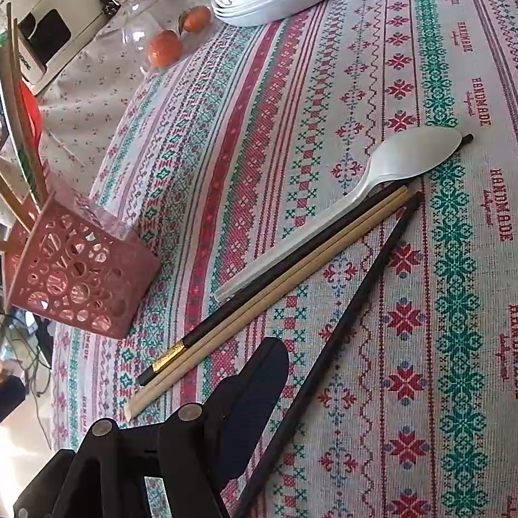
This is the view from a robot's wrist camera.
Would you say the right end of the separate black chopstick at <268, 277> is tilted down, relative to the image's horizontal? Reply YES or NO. NO
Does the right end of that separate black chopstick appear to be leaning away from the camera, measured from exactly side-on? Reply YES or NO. NO
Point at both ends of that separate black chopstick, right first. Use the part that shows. <409, 177> and <137, 383>
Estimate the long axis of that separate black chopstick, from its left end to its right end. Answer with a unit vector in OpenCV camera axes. x=0.77, y=-0.58, z=-0.26
